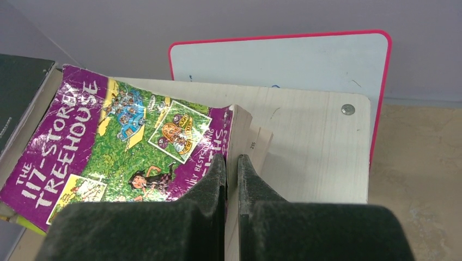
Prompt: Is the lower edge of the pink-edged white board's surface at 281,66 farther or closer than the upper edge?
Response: farther

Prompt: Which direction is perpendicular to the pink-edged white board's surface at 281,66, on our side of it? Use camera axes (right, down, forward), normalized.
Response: (-0.31, 0.39, -0.87)

